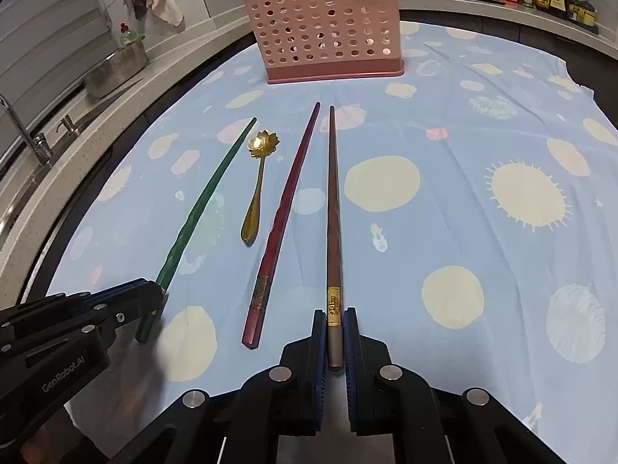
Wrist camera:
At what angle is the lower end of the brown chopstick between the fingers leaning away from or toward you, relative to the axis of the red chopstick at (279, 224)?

4 deg toward me

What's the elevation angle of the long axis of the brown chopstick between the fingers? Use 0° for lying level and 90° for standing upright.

3 deg

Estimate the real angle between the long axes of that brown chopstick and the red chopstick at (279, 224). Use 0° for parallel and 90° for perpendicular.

8 deg

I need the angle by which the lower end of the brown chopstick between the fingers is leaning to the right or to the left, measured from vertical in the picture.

1 deg to the right

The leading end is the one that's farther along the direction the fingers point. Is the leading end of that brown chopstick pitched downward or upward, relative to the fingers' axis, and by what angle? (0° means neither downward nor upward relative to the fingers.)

38 deg upward

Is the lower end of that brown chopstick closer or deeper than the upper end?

Closer

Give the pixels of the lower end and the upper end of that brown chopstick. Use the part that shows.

(335, 370) and (332, 106)

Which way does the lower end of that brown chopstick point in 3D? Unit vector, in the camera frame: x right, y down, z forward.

(-0.04, 0.76, -0.65)

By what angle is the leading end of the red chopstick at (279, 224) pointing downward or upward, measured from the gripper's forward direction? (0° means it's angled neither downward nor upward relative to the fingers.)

42 deg upward

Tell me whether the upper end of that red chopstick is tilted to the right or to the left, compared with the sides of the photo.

To the right

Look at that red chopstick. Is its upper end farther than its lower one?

Yes

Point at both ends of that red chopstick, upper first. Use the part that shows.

(318, 102) and (249, 348)

